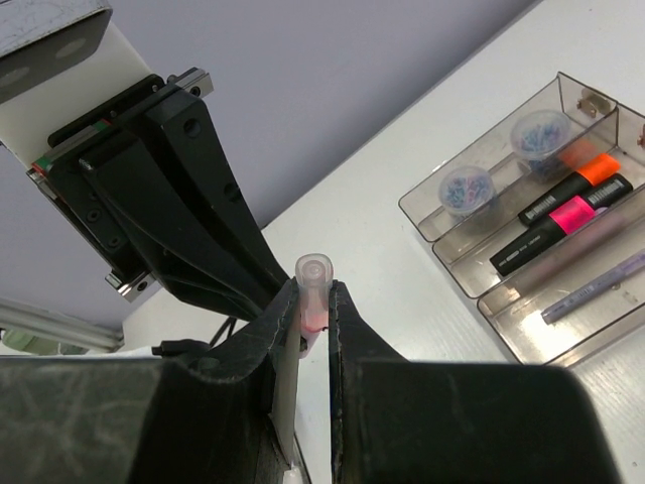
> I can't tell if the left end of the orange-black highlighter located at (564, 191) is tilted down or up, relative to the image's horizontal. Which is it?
Down.
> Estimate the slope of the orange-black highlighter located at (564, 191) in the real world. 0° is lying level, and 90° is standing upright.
2°.
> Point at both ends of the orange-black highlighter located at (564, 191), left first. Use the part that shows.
(520, 220) and (615, 158)
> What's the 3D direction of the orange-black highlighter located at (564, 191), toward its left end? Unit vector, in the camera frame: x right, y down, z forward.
x=-0.78, y=0.57, z=0.27
